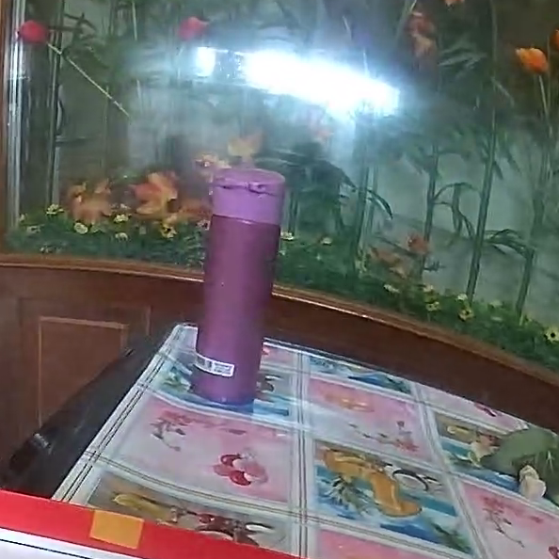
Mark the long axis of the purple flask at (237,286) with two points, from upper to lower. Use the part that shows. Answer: (246,166) and (223,406)
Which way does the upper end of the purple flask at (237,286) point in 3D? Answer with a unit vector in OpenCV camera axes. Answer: [0.15, -0.98, -0.12]
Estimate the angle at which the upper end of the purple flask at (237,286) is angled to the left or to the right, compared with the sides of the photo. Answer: 5° to the right
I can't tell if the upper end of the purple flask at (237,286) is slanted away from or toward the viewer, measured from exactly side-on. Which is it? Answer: Toward the viewer
